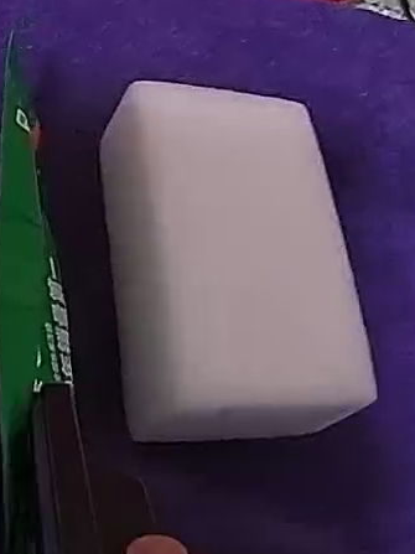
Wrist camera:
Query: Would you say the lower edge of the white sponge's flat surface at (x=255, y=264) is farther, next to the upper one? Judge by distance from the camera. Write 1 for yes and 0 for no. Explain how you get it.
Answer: Normal (right, down, forward): x=0.47, y=-0.35, z=-0.81
Result: 0
